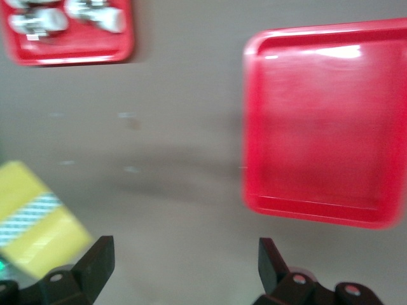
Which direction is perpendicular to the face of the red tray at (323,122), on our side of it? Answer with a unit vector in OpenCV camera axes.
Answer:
x=-0.32, y=0.28, z=-0.90
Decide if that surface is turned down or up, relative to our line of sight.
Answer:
down
